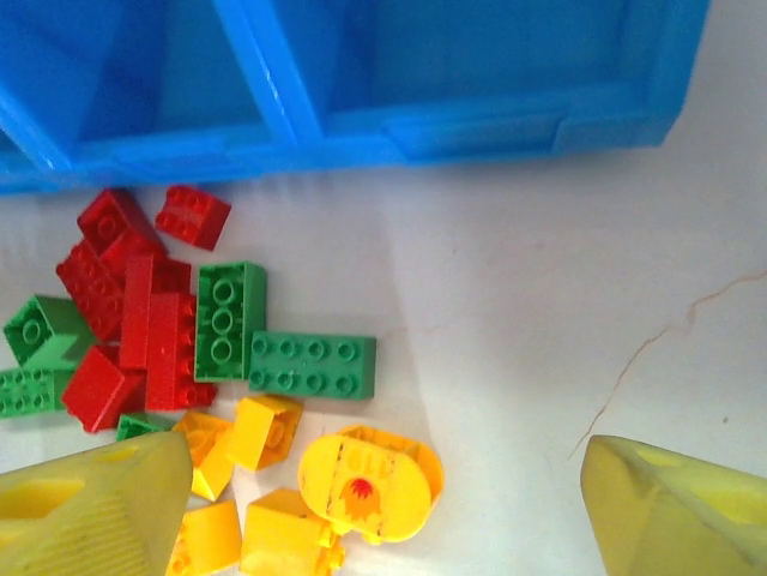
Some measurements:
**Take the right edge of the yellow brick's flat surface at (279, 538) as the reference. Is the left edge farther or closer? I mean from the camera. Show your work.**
Normal (right, down, forward): x=-0.29, y=-0.15, z=-0.95
Result: Farther.

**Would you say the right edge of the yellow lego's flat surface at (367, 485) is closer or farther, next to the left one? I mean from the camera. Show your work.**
Normal (right, down, forward): x=-0.31, y=-0.14, z=-0.94
Result: Closer.

